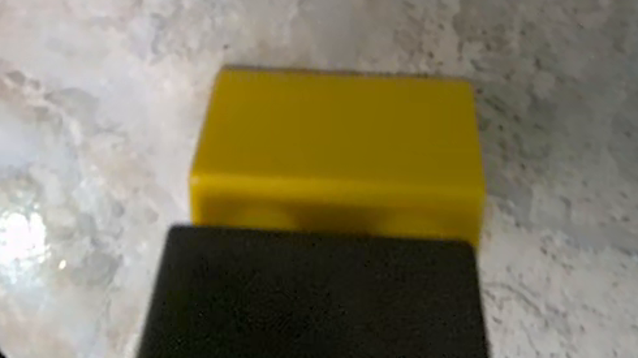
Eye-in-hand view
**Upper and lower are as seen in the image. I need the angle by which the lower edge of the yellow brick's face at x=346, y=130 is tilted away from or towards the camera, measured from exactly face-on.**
39 deg towards

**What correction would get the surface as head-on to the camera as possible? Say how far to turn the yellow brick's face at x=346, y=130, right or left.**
turn it 4 deg left

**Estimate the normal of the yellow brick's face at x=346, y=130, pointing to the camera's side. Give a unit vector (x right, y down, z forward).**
[0.04, -0.59, -0.81]

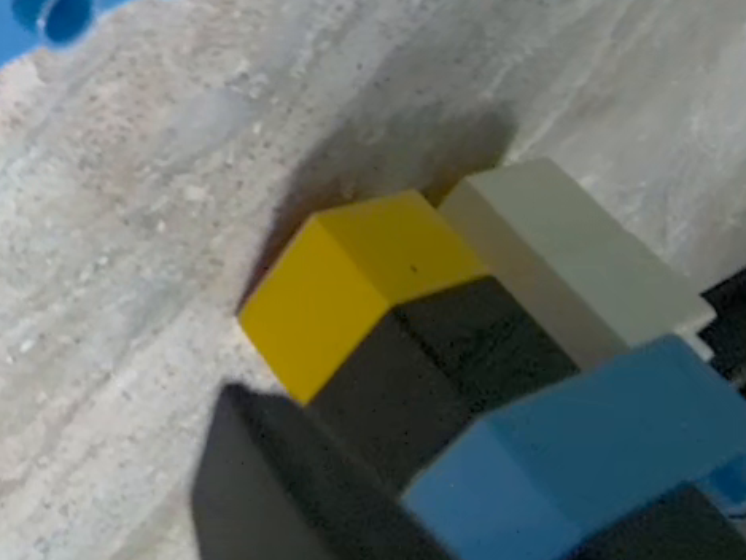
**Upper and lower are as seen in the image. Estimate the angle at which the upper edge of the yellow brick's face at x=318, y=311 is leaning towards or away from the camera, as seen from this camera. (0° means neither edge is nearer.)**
17 deg towards

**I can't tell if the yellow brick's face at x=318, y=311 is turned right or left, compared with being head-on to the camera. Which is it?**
left

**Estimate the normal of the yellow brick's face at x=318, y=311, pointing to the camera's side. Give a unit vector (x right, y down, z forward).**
[-0.51, 0.22, -0.83]

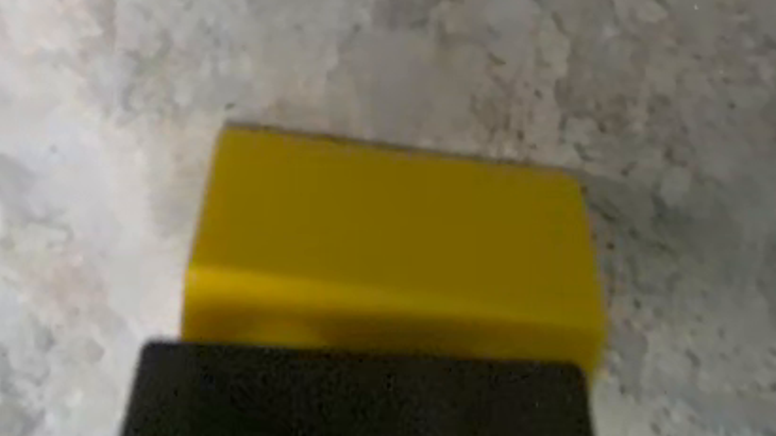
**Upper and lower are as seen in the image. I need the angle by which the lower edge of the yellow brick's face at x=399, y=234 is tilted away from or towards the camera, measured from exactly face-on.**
45 deg towards

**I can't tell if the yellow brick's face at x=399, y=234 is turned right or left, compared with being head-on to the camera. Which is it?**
right

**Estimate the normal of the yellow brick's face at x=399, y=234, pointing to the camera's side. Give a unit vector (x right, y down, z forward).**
[0.13, -0.70, -0.70]

